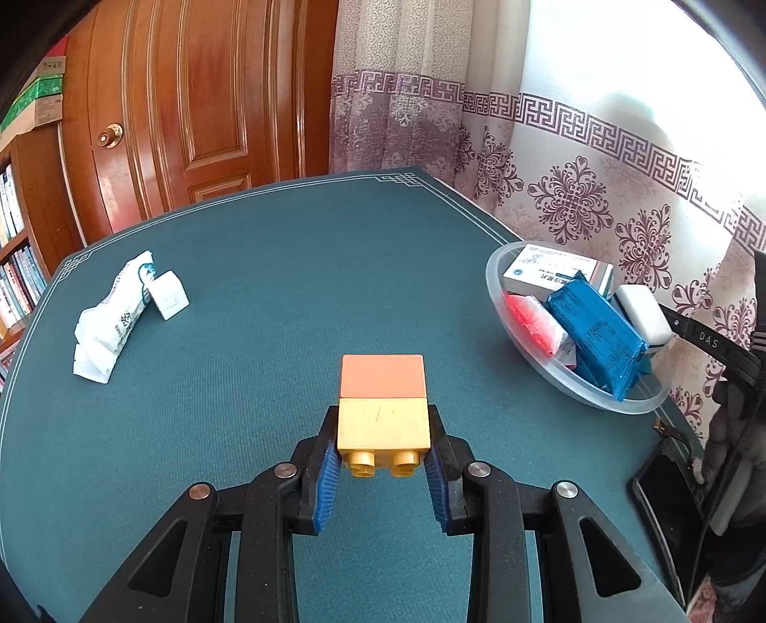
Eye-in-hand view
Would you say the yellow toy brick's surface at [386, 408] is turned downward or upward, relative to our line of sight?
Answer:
up
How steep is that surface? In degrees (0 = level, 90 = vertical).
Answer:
4°
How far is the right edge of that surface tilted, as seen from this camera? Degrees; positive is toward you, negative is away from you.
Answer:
-3
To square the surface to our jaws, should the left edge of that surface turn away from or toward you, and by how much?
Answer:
turn it away from me by 2°
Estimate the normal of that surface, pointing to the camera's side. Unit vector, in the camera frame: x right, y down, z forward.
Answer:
[0.04, -0.69, -0.73]
